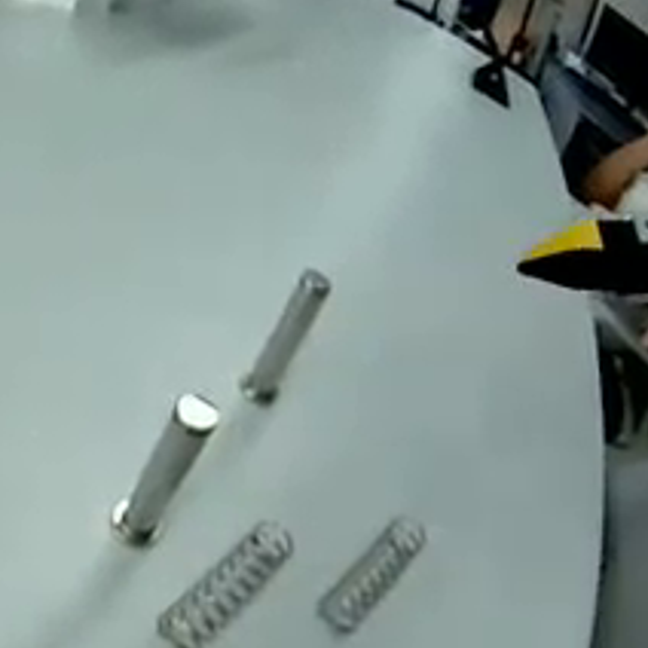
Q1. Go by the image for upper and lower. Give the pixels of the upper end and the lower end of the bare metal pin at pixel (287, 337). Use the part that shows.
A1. (319, 274) and (252, 400)

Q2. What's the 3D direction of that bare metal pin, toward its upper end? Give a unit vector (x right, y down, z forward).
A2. [0.44, -0.71, -0.55]

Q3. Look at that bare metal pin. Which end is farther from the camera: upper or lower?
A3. The lower end.

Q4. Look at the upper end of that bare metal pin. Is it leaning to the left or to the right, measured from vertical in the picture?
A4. To the right.

